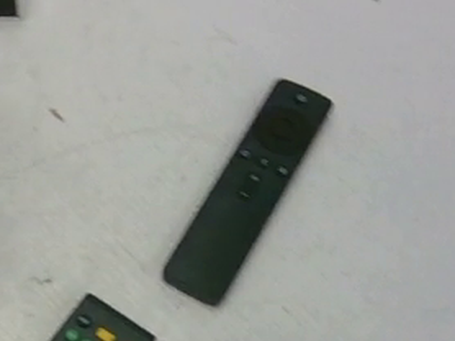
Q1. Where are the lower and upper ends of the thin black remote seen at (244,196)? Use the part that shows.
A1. (187,293) and (308,88)

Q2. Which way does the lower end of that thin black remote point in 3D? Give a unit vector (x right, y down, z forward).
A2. (-0.42, 0.74, -0.53)

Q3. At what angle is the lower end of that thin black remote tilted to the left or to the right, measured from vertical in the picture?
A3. to the left by 31°

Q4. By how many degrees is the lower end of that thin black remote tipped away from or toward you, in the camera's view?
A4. toward me by 32°

